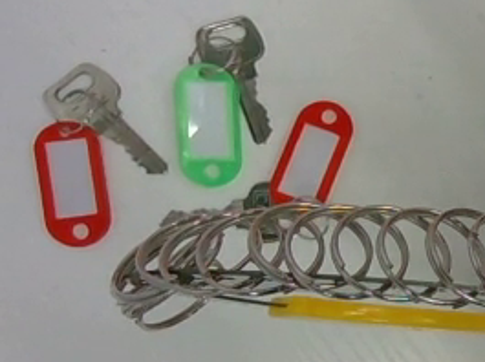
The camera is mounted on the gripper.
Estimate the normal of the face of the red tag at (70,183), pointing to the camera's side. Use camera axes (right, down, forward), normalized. (-0.30, -0.13, -0.95)
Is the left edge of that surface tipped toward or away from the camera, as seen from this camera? away
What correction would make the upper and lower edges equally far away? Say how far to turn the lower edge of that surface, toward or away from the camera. turn it away from the camera by 8 degrees
